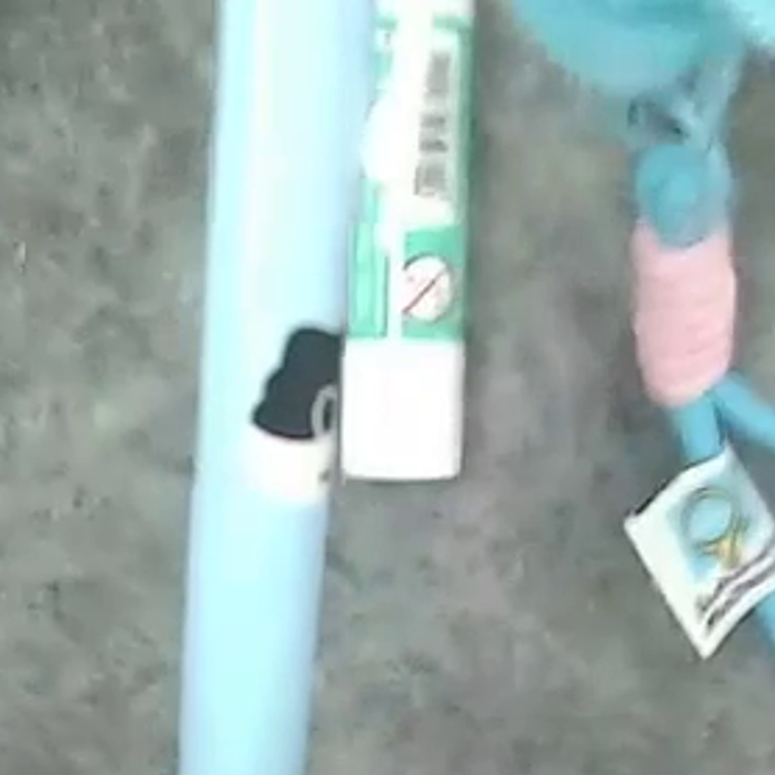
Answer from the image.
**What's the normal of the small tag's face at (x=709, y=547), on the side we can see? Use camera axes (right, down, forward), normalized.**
(0.17, 0.04, -0.98)

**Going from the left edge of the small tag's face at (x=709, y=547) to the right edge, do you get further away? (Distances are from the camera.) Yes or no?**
Yes.

